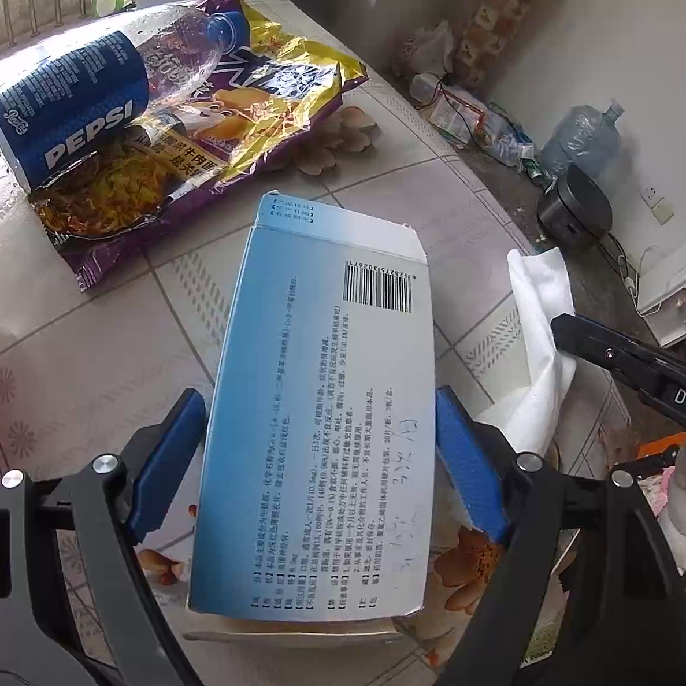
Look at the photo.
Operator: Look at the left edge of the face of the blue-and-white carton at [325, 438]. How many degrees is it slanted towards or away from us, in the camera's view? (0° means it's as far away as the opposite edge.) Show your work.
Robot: Normal (right, down, forward): [0.29, -0.35, -0.89]
Result: 14° towards
